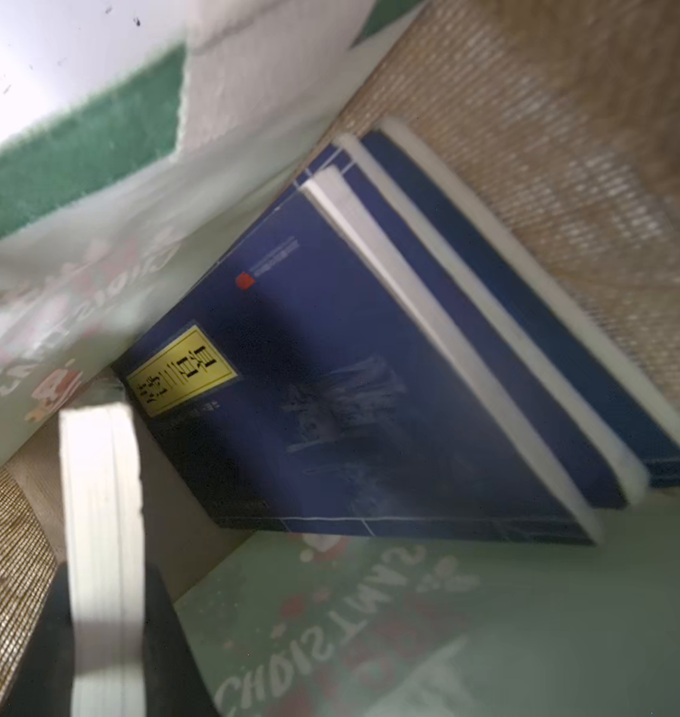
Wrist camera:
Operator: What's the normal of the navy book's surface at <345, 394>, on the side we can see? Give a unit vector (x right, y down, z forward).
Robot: x=-0.32, y=0.54, z=-0.78
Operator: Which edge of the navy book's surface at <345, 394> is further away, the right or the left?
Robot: left
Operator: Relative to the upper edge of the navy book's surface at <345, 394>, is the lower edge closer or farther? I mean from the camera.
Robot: farther
